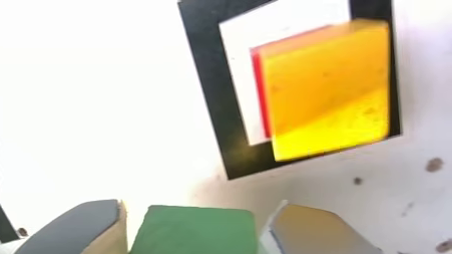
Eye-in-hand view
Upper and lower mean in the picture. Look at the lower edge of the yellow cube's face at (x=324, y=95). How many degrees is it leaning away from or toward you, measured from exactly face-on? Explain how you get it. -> Normal (right, down, forward): [-0.05, 0.25, -0.97]
Result: Away by 11 deg
